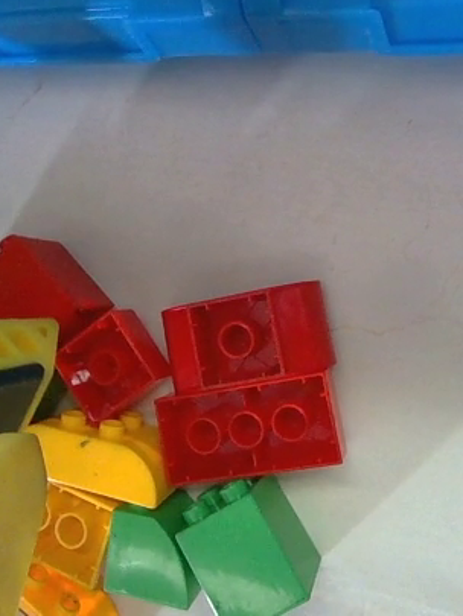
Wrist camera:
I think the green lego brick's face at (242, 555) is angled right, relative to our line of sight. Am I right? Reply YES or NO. NO
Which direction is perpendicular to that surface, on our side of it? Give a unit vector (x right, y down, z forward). [-0.26, 0.01, -0.96]
